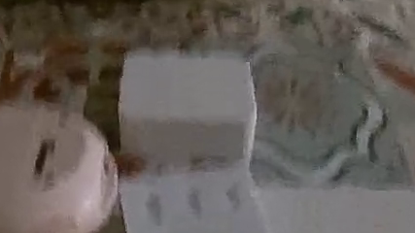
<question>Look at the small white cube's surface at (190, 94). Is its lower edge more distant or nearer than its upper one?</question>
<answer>nearer</answer>
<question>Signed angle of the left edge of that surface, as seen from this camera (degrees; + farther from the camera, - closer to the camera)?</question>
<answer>-4</answer>
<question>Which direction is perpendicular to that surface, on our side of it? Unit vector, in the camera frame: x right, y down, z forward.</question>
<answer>x=0.07, y=-0.76, z=-0.65</answer>
